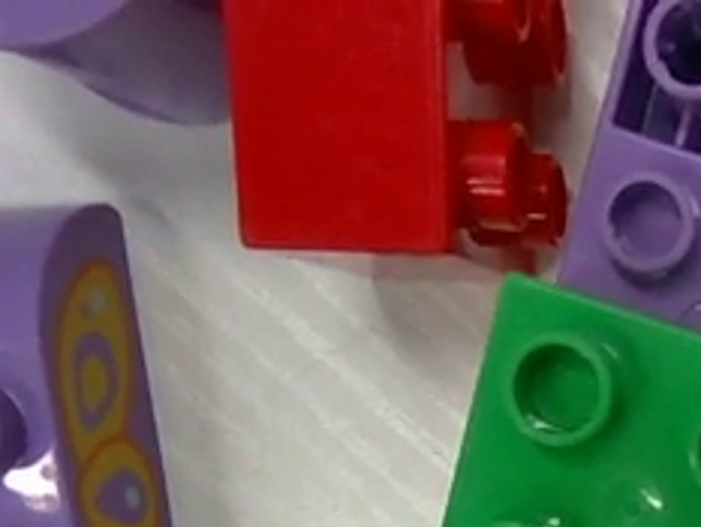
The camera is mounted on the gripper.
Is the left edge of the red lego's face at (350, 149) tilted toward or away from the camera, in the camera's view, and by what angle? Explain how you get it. Normal (right, down, forward): [-0.38, -0.06, -0.92]
Result: 22 degrees away.
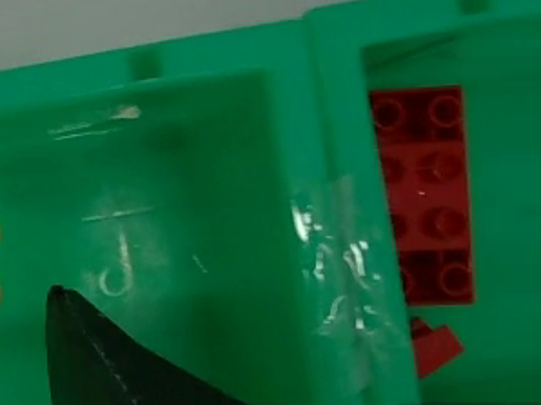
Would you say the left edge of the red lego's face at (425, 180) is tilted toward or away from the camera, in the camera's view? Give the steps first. Normal (right, down, forward): [0.30, -0.04, -0.95]
Result: Toward.
